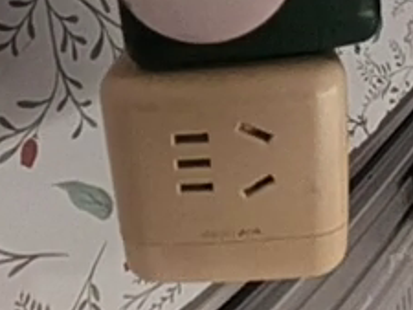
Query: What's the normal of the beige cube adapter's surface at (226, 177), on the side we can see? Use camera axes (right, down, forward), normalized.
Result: x=-0.10, y=0.41, z=-0.91
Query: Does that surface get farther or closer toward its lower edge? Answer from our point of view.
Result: Farther
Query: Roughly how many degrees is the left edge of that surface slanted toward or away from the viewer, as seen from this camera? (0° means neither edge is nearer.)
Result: 4 deg away
